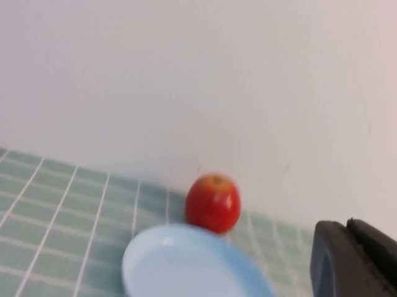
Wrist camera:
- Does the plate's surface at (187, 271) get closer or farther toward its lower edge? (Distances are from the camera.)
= closer
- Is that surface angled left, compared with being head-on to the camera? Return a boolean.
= false
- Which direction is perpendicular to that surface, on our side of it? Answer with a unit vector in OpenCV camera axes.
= x=0.38, y=-0.84, z=-0.38
